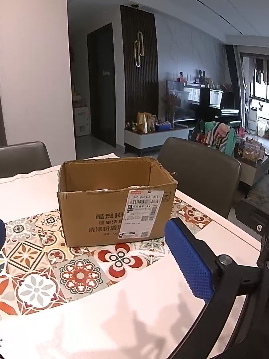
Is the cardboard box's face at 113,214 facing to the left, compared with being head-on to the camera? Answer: No
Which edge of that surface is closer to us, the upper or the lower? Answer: The upper edge
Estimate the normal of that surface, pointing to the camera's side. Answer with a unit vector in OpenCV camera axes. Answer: (0.26, 0.48, -0.83)
